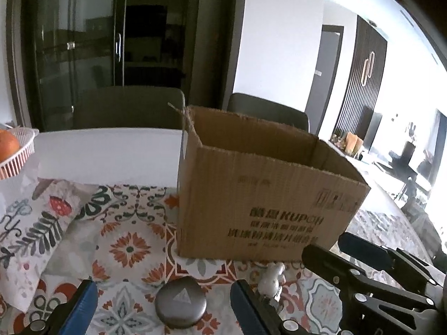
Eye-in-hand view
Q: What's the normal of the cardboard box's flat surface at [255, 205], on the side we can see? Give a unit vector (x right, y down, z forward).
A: (0.16, 0.51, -0.85)
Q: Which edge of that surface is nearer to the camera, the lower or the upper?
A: The upper edge
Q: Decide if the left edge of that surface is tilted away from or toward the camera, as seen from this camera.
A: Toward
